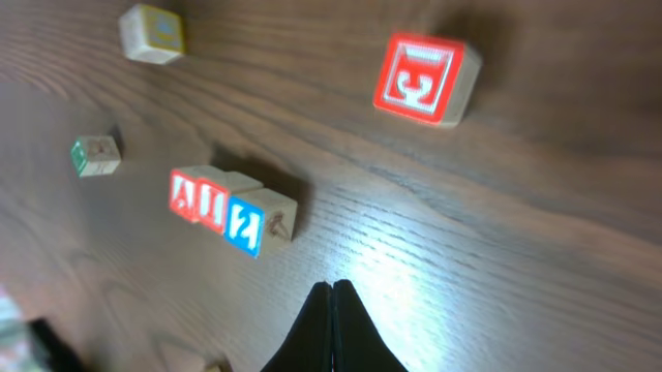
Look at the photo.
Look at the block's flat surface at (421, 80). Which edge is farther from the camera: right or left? the left edge
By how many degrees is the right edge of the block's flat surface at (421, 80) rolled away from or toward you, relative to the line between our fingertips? 34° toward me
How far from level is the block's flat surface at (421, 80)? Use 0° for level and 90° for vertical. 1°
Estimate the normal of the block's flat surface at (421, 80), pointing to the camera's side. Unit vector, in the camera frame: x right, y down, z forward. (-0.56, 0.14, -0.82)
